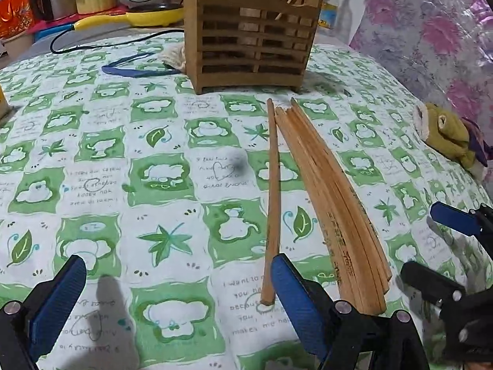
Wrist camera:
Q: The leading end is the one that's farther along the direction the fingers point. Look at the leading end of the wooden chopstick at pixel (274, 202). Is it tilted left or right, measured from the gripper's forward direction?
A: Right
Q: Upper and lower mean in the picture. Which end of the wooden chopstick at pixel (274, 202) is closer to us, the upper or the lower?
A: The lower end
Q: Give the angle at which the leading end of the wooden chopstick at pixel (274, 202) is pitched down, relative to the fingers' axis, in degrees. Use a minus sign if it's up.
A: -37
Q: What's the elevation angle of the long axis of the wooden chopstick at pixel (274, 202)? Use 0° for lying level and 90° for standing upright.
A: 0 deg
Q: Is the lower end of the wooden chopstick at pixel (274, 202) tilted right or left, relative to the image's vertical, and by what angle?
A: Left by 1 deg
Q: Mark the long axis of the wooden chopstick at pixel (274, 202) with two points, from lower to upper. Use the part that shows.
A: (265, 305) and (270, 99)
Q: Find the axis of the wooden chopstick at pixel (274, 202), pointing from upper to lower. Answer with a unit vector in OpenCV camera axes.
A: (-0.08, 0.75, -0.66)
